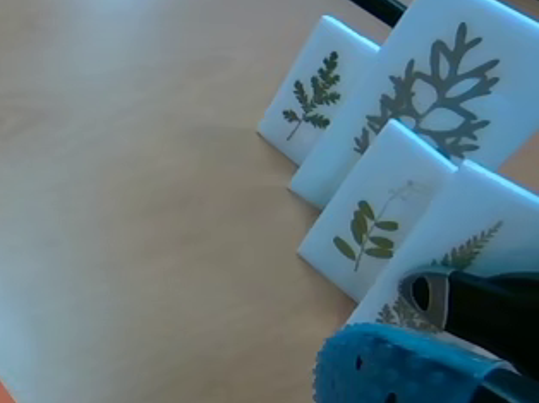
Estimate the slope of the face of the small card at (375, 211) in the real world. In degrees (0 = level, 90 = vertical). 85 deg.
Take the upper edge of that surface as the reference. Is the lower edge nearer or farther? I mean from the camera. Farther.
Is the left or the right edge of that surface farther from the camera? Left.
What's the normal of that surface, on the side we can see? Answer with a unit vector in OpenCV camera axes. [-0.51, 0.22, -0.83]
